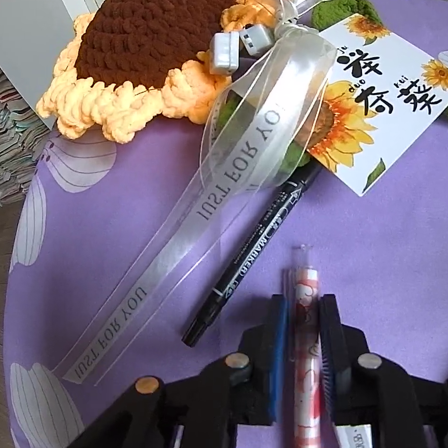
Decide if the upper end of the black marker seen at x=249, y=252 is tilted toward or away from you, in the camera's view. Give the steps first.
Ends: upper x=314, y=159; lower x=187, y=346
Axis, lower to upper (right, down, forward): x=0.58, y=-0.80, z=0.16
Result: away from me
